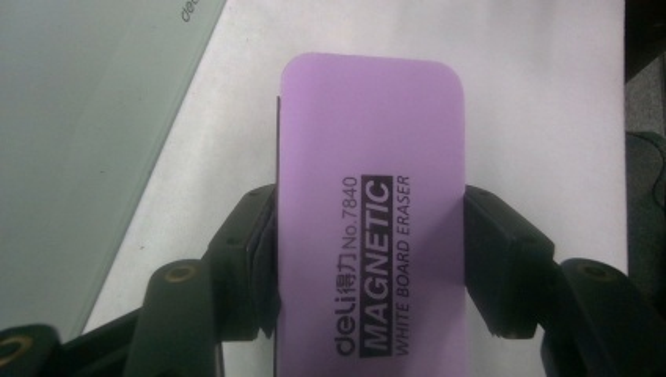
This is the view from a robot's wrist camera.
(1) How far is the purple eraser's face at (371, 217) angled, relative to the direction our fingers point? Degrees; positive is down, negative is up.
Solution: -23
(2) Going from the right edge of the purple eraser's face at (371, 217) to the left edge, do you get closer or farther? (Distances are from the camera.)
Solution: closer
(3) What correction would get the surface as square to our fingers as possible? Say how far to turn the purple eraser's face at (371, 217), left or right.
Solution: turn it 9° left
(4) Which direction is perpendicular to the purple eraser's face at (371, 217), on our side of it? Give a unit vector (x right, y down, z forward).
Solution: [0.14, -0.10, -0.99]
